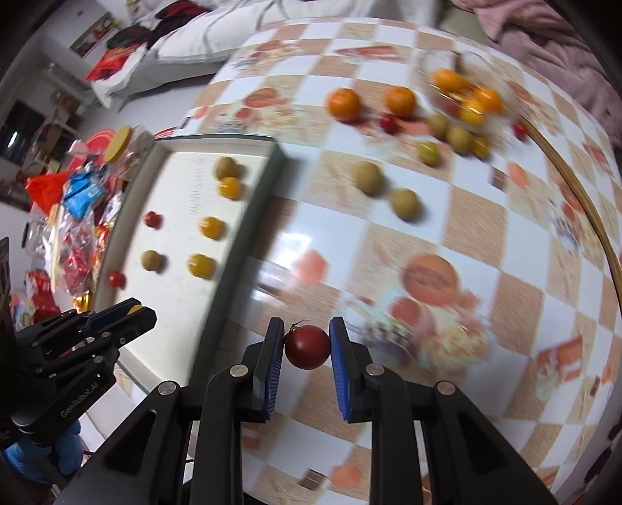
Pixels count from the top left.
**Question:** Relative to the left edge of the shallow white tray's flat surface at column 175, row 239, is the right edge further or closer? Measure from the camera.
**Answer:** closer

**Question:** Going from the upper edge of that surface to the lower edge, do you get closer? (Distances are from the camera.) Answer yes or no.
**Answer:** yes

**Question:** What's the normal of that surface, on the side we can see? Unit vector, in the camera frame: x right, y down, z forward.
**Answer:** (-0.21, -0.23, -0.95)

